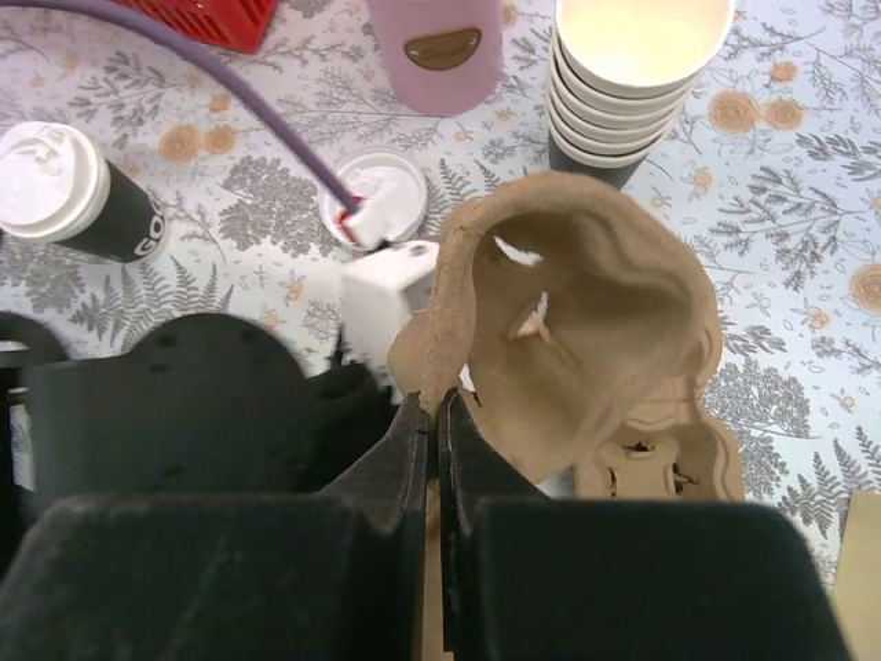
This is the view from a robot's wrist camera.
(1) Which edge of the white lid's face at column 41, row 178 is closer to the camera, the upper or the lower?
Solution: The lower edge.
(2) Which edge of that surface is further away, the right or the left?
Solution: The left edge.
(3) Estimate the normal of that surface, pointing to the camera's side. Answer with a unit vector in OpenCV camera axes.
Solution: (-0.12, -0.14, -0.98)
